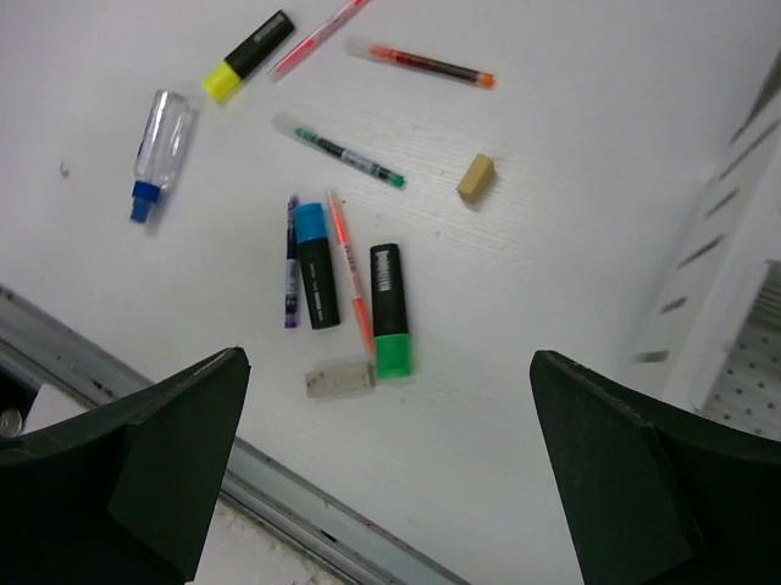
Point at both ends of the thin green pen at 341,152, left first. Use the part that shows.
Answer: 273,119 and 404,184
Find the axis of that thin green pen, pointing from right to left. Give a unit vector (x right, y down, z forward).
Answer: x=-0.80, y=-0.49, z=0.35
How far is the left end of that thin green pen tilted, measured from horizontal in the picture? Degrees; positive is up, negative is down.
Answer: 27
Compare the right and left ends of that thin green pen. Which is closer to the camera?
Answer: The right end.
